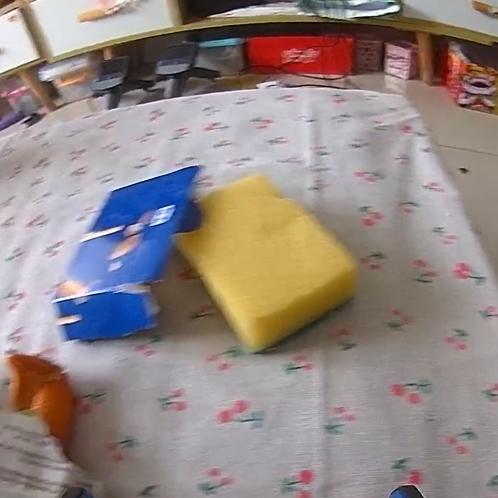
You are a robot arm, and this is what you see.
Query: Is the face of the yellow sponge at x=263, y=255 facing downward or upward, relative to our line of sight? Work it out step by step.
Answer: Normal (right, down, forward): x=-0.13, y=-0.65, z=-0.75
Result: upward
